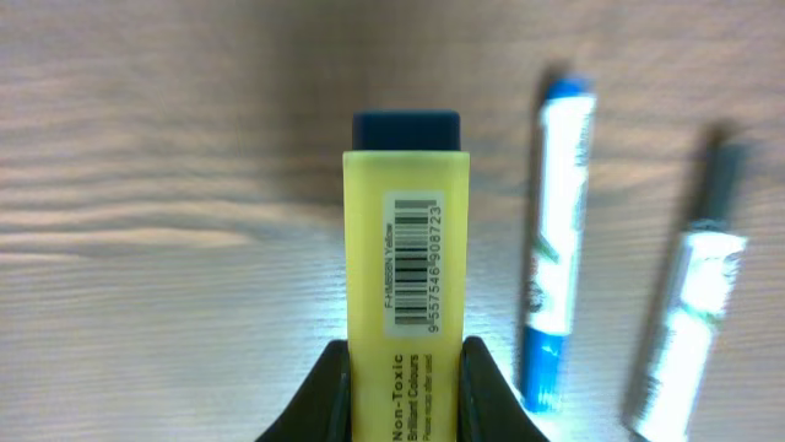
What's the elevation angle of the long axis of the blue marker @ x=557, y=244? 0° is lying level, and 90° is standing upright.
1°.
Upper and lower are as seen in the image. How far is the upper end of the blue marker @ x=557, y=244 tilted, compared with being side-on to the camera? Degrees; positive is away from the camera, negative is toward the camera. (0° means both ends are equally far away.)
-12
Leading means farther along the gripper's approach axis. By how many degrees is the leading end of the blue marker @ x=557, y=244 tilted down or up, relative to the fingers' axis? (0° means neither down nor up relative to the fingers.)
Up by 73°.
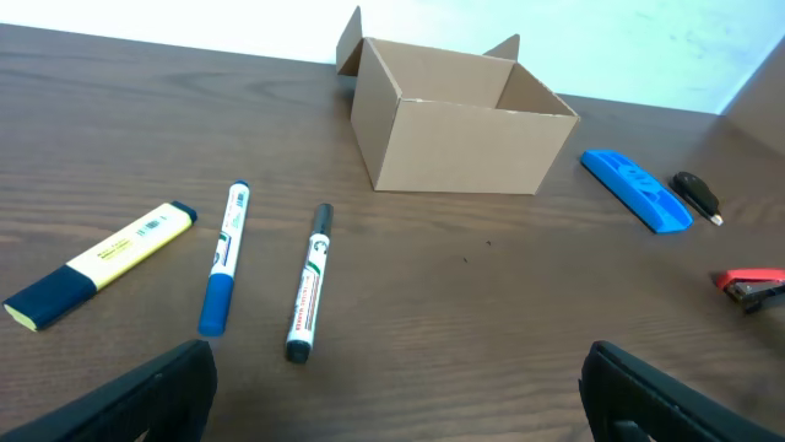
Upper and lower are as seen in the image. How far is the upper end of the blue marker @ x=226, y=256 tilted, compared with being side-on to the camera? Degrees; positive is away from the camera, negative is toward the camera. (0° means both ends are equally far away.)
40
